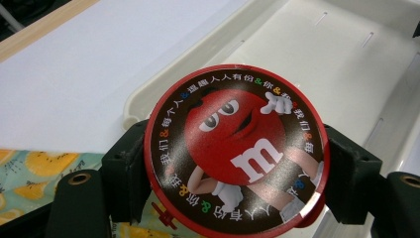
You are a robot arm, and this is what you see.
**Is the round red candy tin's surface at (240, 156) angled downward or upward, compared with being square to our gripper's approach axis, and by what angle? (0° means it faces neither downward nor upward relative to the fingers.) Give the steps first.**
Normal (right, down, forward): x=0.02, y=-0.41, z=-0.91
Fingers: x=0.00, y=-0.30, z=0.95
Result: upward by 42°

